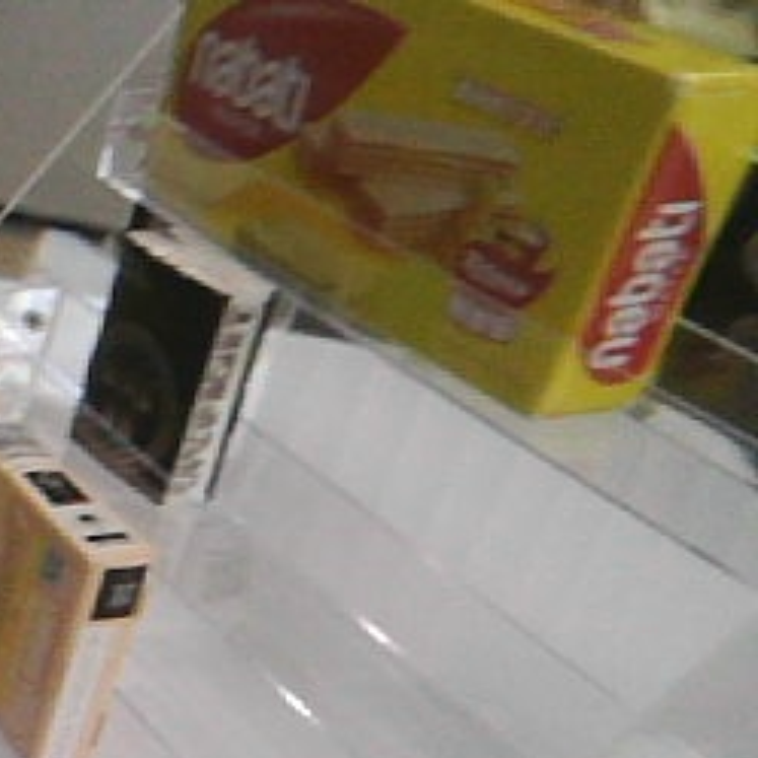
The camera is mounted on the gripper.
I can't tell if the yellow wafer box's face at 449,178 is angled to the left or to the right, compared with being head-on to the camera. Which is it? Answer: left
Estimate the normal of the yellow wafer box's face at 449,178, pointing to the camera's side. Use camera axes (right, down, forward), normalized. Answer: (-0.71, 0.03, -0.70)
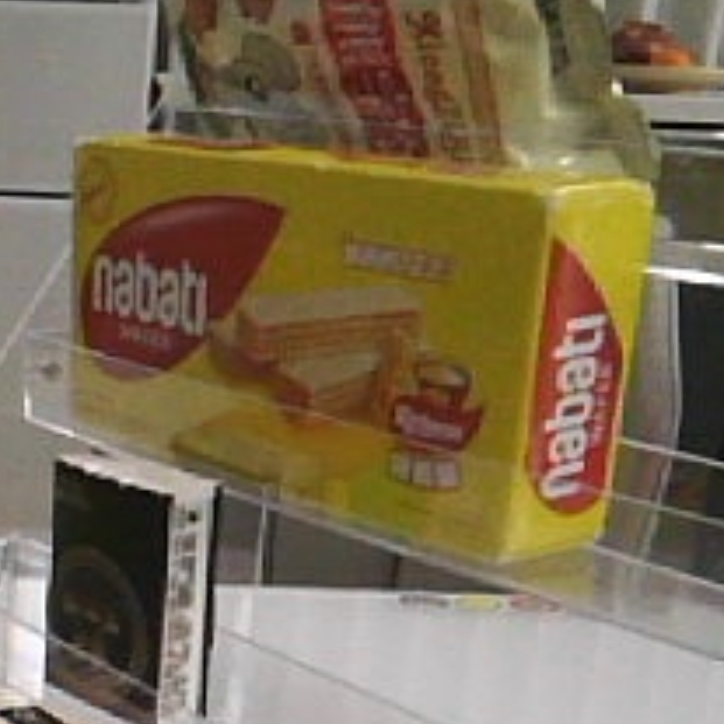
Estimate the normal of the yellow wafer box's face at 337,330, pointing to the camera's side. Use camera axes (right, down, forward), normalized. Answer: (-0.72, 0.07, -0.69)
